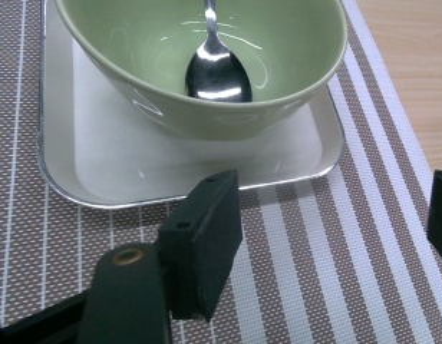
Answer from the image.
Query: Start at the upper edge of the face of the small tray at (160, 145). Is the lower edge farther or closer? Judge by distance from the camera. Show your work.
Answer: Normal (right, down, forward): x=0.06, y=-0.40, z=-0.92
Result: Closer.
